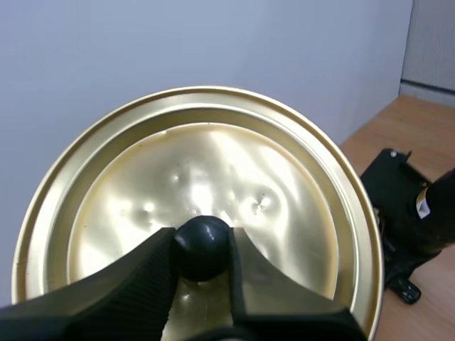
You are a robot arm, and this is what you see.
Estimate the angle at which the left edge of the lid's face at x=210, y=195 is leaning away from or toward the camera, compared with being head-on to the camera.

4° away

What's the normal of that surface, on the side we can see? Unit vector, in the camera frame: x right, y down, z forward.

(-0.02, -0.22, -0.98)

